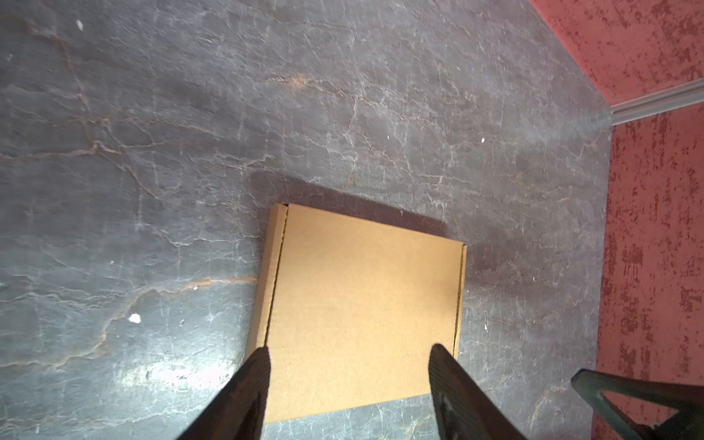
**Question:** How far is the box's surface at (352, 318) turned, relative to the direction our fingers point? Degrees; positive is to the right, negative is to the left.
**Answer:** 31

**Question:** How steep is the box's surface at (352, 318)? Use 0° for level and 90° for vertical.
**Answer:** 0°

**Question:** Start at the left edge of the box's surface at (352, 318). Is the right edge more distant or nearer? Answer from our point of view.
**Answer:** More distant

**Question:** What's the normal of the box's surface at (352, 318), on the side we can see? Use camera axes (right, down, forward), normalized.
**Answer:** x=0.49, y=-0.03, z=-0.87

